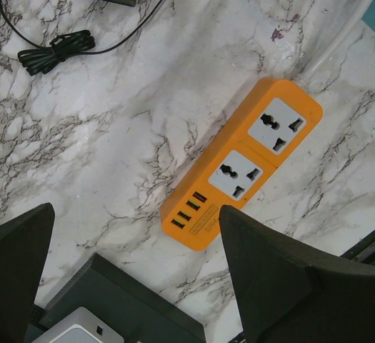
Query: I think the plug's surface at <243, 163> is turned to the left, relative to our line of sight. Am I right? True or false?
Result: False
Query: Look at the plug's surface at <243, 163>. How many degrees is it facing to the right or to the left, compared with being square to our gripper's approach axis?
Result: To the left by 2 deg
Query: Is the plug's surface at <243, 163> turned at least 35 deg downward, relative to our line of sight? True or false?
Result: False
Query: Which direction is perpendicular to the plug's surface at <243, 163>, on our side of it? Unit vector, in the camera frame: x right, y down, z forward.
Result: (0.10, 0.34, -0.94)
